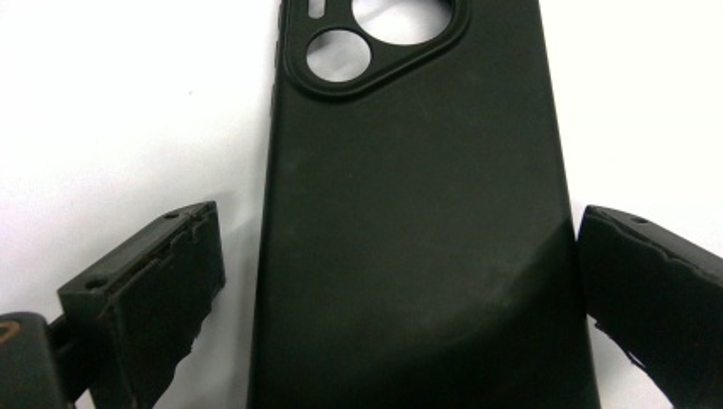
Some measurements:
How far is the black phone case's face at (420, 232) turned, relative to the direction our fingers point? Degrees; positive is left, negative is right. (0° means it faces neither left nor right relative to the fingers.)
1
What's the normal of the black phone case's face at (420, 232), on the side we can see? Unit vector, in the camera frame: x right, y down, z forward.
x=-0.01, y=-0.21, z=-0.98
